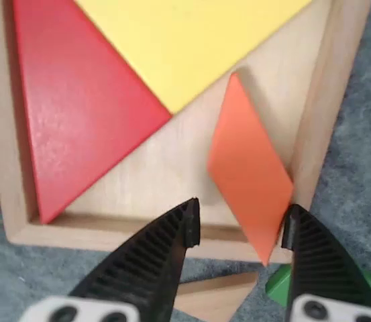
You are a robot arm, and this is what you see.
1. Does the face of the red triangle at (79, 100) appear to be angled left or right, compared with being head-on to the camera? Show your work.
Normal (right, down, forward): x=-0.14, y=0.37, z=-0.92
Result: left
